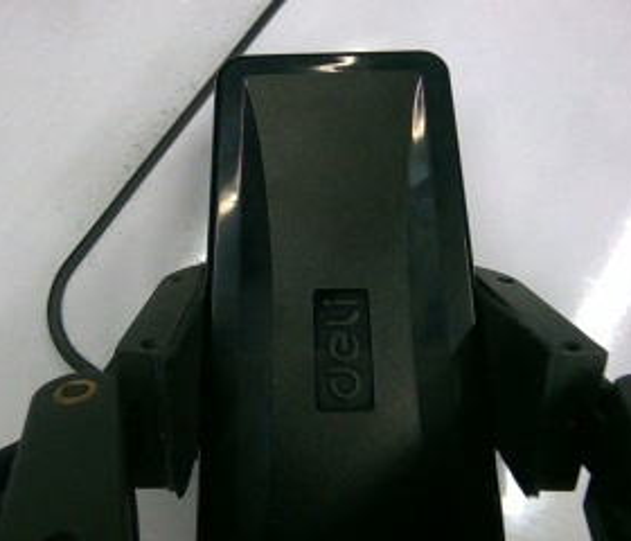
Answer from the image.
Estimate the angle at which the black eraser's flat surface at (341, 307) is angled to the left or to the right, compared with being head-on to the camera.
6 deg right.
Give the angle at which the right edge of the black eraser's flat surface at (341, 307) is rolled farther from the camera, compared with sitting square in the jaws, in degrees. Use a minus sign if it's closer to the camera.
0
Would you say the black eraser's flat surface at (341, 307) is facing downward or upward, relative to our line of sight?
Up.
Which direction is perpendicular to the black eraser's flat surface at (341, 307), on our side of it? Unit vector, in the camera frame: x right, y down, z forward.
(0.05, -0.29, -0.95)
